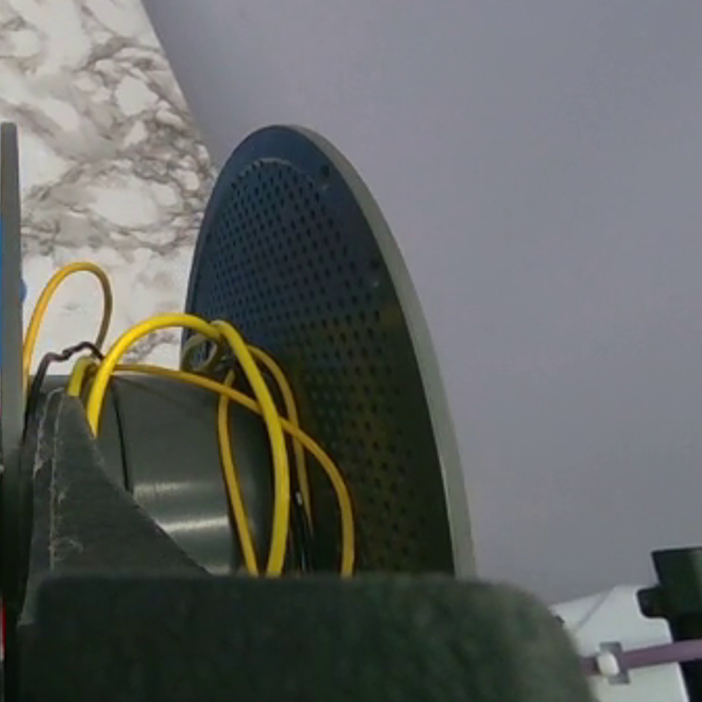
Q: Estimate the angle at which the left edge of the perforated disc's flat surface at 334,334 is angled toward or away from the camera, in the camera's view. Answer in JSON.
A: {"direction": "away", "degrees": 60}
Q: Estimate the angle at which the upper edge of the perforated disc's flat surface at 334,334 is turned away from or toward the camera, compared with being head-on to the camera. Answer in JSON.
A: {"direction": "away", "degrees": 5}
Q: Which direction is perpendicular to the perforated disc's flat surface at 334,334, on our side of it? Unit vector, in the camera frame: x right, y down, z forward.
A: x=-0.86, y=-0.04, z=-0.52
